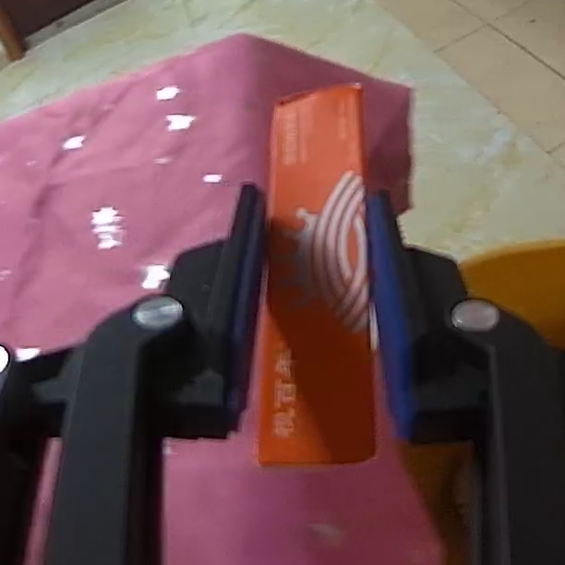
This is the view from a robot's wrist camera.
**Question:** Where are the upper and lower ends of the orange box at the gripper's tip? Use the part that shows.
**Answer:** <314, 85> and <313, 467>

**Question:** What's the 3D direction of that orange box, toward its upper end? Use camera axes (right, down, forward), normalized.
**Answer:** [0.03, -0.95, 0.32]

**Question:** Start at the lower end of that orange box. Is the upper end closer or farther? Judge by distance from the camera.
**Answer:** farther

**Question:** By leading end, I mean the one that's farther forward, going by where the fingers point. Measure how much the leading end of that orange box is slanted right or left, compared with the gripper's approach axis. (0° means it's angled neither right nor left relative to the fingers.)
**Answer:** 0 degrees

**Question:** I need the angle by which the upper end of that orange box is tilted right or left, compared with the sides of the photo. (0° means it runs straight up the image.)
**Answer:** 0 degrees

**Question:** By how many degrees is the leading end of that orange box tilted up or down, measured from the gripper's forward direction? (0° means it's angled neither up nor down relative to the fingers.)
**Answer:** 36 degrees up

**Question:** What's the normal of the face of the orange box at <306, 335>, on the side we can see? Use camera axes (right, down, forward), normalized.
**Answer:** [-0.28, -0.29, -0.92]

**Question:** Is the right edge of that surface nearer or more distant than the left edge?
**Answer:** nearer

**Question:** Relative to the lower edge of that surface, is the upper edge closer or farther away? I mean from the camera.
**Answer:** farther away

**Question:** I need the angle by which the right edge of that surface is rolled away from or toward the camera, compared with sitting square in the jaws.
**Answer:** 14 degrees toward

